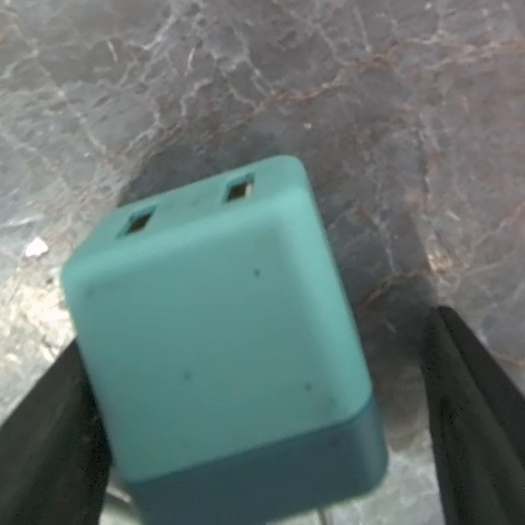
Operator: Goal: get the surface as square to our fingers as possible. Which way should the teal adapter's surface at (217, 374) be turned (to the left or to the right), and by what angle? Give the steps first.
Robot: Normal (right, down, forward): (-0.02, 0.37, -0.93)
Fingers: (0.01, -0.72, 0.69)
Result: turn it 1 degree right
